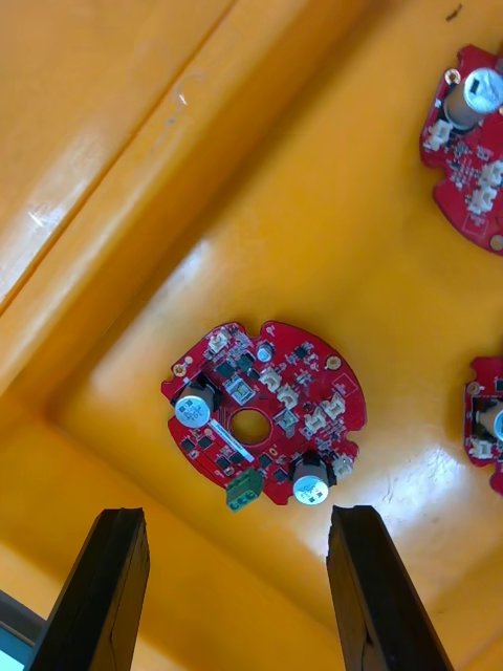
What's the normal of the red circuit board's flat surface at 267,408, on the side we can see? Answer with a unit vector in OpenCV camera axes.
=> [-0.11, 0.30, -0.95]
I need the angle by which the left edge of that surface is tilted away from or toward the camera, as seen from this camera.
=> away by 5 degrees
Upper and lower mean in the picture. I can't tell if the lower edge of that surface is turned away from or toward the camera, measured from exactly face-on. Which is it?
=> away
